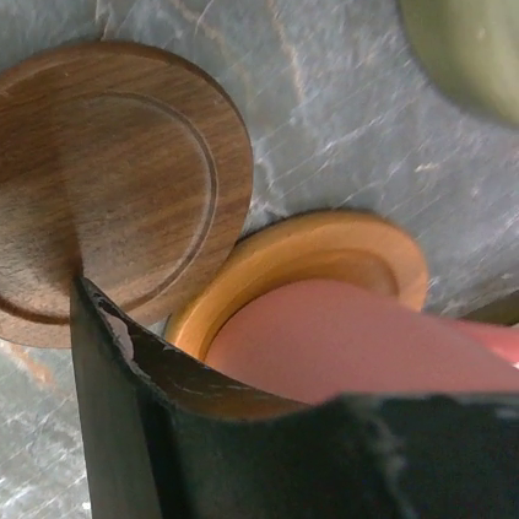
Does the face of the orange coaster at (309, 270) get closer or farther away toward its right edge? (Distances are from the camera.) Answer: farther away
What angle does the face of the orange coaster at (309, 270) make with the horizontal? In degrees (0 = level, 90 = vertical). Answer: 2 degrees
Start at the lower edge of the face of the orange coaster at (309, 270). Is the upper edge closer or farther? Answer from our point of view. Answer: closer
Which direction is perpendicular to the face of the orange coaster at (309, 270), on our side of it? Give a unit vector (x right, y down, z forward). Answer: x=0.49, y=0.54, z=-0.69
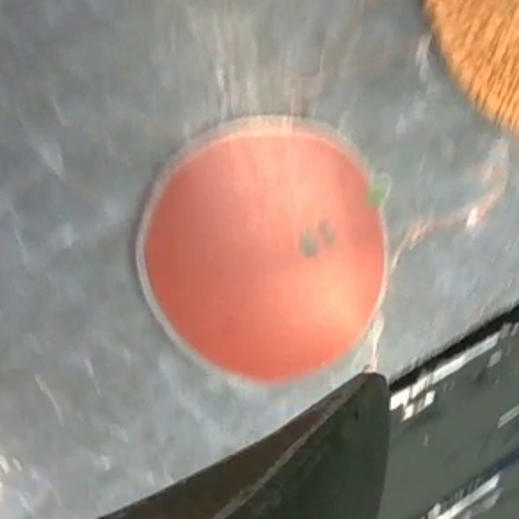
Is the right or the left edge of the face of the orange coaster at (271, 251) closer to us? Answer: the left edge
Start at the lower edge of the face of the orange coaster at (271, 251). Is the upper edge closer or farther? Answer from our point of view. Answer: closer
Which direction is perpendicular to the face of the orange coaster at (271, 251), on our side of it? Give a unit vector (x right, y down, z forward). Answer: x=0.30, y=0.23, z=-0.93
